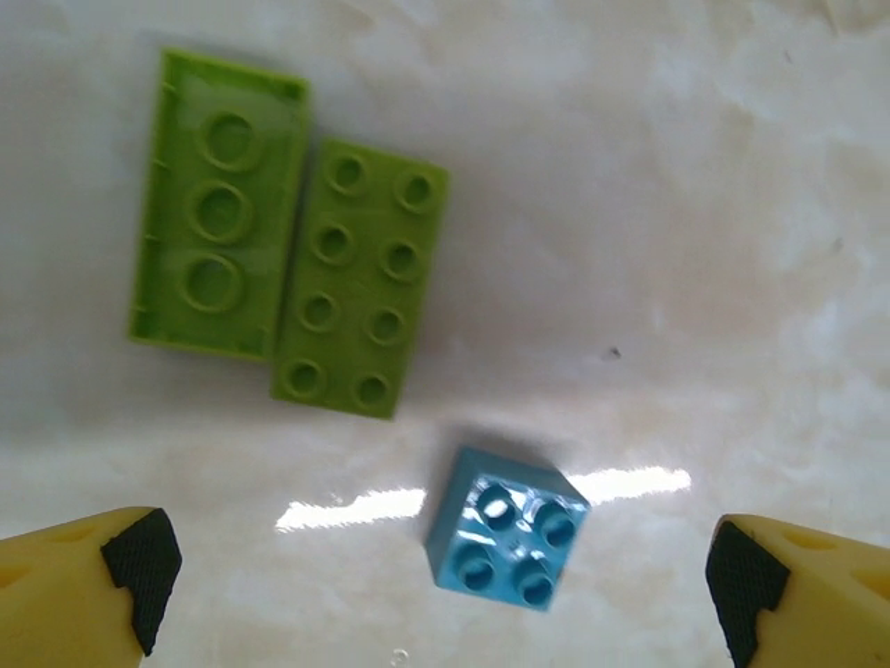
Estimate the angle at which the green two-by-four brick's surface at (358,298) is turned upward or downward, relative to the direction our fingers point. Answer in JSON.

{"direction": "up", "degrees": 19}

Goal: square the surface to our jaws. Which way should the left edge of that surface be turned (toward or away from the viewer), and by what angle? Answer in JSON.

{"turn": "away", "degrees": 11}

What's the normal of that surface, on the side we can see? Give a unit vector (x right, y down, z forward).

(0.20, 0.11, -0.97)

